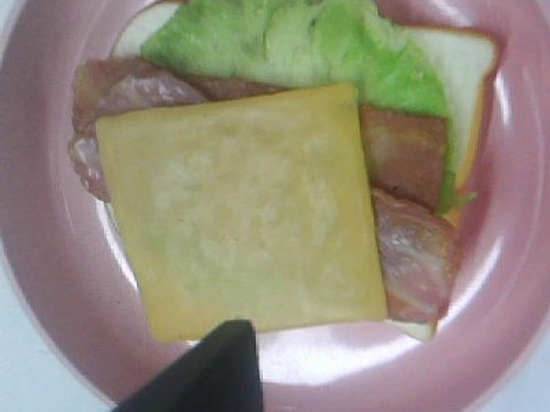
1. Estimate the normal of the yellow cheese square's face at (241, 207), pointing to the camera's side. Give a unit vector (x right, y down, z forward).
(-0.26, 0.23, -0.94)
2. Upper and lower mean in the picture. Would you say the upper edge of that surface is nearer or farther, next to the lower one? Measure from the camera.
Nearer.
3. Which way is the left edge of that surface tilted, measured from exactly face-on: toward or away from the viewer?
Away.
